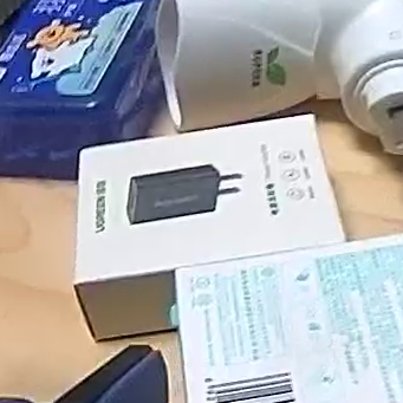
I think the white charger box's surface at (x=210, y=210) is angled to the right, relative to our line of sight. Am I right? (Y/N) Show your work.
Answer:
Normal (right, down, forward): x=-0.16, y=-0.72, z=-0.68
Result: N
